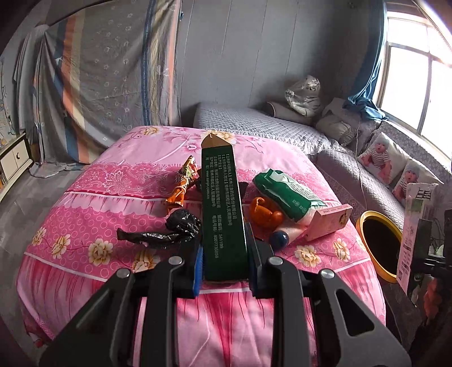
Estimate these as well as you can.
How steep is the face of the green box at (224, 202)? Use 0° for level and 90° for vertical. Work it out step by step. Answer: Normal (right, down, forward): x=-0.07, y=-0.51, z=-0.85
Up: x=0.13, y=-0.80, z=-0.58
Result: 26°
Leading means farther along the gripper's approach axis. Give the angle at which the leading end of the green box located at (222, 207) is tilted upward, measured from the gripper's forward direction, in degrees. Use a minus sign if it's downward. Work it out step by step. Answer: Ends: upper (218, 133); lower (227, 281)
Axis, lower to upper (right, down, forward): x=-0.07, y=-0.86, z=0.51
Fingers: x=-0.01, y=-0.26, z=0.96
Result: 44
